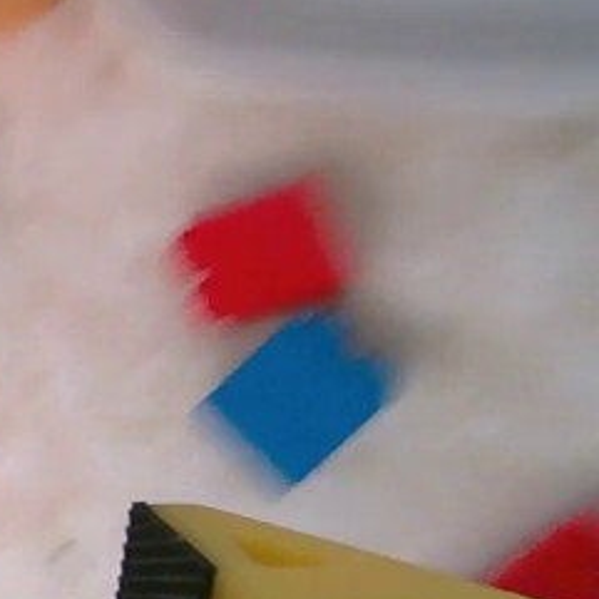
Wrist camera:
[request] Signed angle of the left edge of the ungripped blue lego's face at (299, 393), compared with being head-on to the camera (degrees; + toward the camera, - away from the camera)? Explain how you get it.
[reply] Normal (right, down, forward): x=-0.04, y=-0.16, z=-0.99
Result: -2
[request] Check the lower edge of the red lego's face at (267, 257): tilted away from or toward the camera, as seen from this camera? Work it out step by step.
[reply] Normal (right, down, forward): x=-0.06, y=-0.16, z=-0.99
Result: Toward
